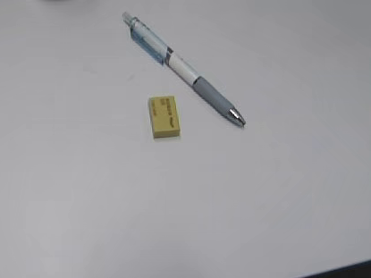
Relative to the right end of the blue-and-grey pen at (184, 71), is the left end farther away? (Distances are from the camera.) yes
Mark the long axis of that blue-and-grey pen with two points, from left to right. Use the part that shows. (121, 16) and (244, 124)
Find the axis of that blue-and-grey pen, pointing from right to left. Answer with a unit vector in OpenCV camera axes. [-0.71, -0.66, 0.25]
